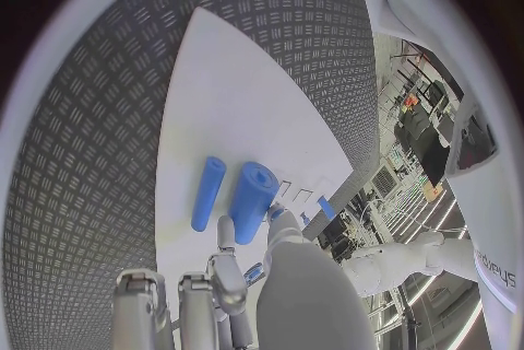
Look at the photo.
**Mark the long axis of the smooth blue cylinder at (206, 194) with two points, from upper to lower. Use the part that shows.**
(218, 158) and (196, 231)

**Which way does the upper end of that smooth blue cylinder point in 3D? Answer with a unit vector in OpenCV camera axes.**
[0.51, -0.80, -0.30]

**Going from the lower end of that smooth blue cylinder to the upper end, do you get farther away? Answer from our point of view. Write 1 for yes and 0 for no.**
0

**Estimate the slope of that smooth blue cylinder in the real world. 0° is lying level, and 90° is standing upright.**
1°

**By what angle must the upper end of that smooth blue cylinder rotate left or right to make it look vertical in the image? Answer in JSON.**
{"turn": "left", "degrees": 17}

